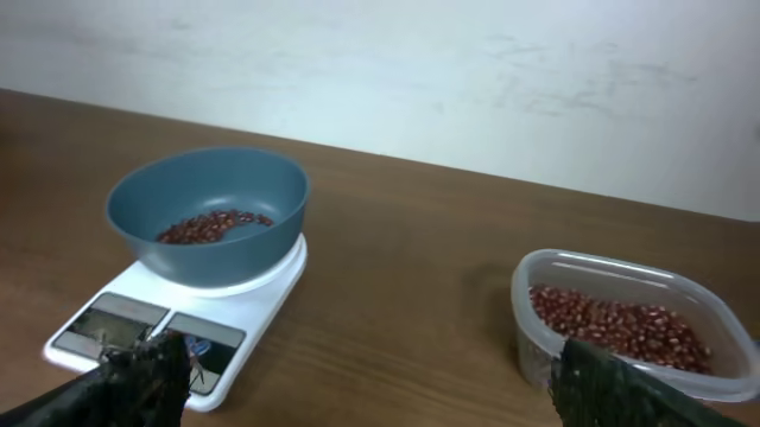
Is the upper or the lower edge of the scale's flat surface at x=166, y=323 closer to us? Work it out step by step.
Normal (right, down, forward): (0.04, -0.77, -0.64)
Result: lower
